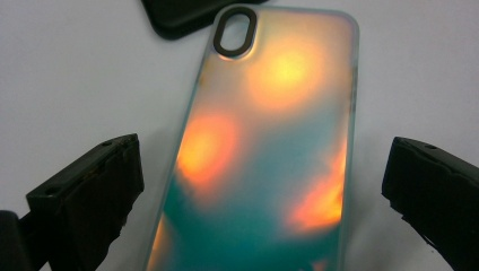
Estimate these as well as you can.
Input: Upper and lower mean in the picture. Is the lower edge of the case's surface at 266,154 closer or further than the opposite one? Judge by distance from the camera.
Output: Closer
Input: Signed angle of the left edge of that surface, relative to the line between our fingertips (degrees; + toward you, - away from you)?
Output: -5
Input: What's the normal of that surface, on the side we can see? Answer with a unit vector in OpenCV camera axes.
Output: [-0.08, -0.31, -0.95]
